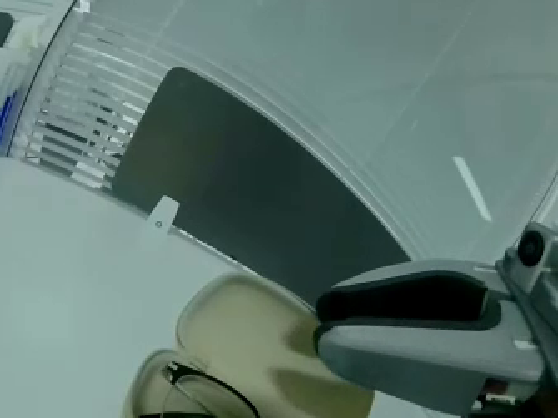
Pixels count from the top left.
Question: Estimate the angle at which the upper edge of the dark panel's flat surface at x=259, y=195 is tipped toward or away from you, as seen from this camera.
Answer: Toward me by 7°.

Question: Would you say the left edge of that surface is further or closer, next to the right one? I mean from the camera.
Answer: Closer.

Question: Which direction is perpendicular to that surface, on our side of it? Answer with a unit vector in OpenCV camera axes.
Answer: (0.31, 0.18, -0.93)

